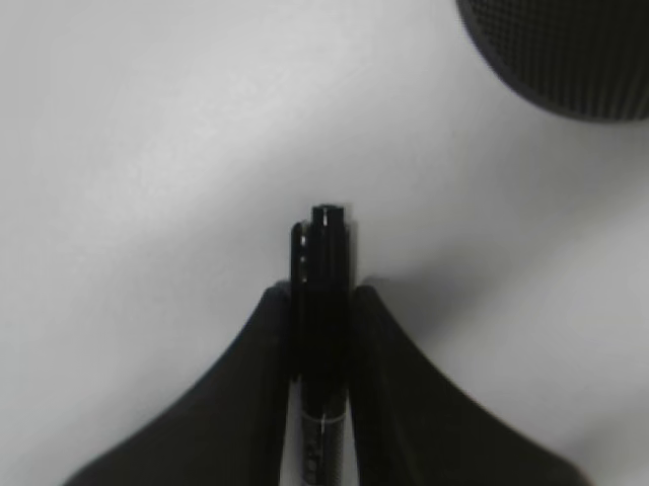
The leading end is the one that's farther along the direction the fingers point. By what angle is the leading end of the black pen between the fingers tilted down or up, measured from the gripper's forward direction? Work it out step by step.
Ends: upper (316, 206); lower (323, 485)
Axis, lower to upper (right, down, forward): [-0.02, -0.98, -0.20]
Fingers: [-0.02, -0.45, 0.89]
Result: 75° up
